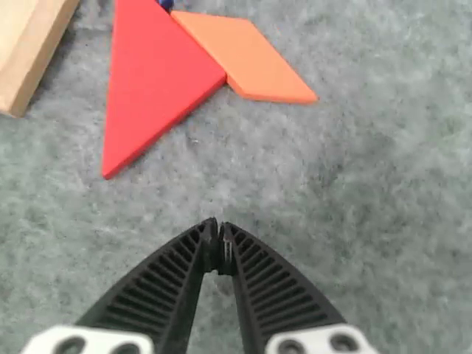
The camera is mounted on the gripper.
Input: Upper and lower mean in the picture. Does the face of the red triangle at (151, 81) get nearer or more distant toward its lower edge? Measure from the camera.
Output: nearer
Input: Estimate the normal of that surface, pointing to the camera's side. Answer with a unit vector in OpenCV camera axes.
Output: [0.17, -0.16, -0.97]
